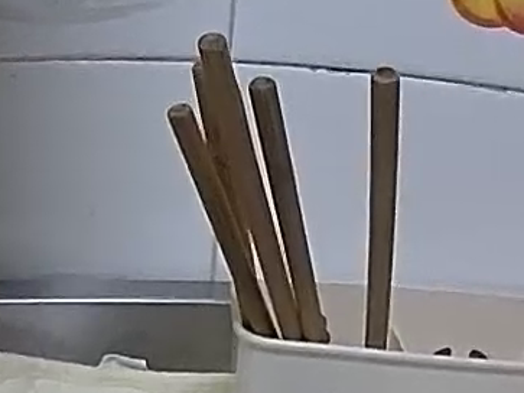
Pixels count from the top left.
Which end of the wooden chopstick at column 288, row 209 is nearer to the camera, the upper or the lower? upper
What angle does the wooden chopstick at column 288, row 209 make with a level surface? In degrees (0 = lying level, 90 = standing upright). 60°
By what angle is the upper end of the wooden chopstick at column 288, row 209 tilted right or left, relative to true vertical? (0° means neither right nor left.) left by 14°
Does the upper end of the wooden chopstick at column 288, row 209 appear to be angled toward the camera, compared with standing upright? yes
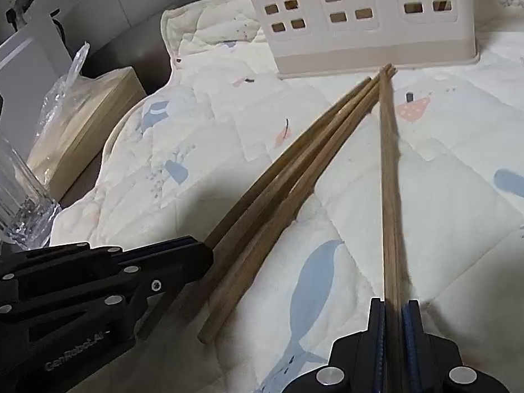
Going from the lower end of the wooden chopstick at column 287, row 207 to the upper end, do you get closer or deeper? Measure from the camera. deeper
